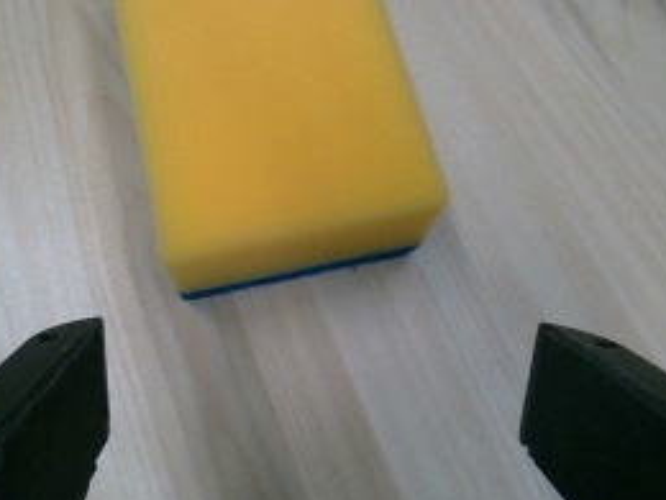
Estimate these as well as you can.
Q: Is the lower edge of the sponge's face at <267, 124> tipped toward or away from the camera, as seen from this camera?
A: Toward.
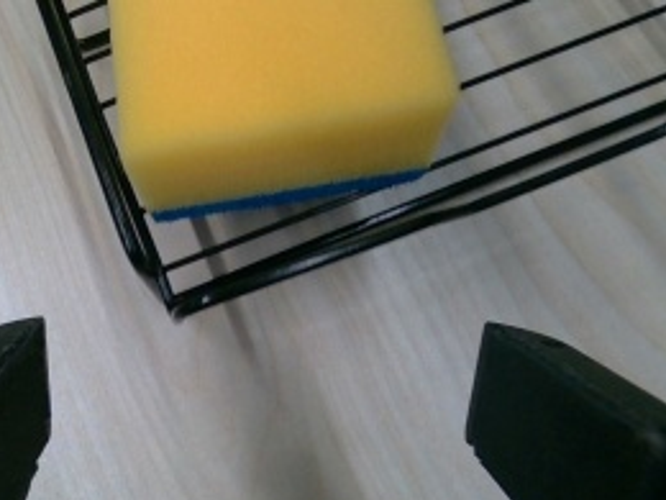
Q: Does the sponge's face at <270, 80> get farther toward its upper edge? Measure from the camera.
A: Yes.
